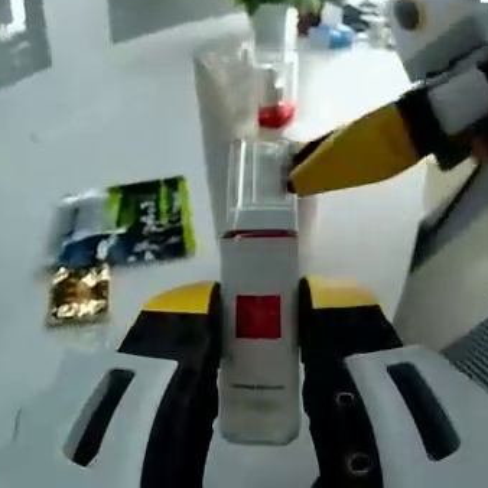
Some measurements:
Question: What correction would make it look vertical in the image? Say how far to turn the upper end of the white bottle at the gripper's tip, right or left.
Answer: 0°

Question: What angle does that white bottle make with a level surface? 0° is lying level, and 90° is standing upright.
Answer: 27°

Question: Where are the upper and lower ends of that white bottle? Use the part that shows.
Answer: <259, 139> and <260, 444>

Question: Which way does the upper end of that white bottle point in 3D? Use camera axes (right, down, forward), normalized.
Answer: [0.01, -0.98, 0.22]

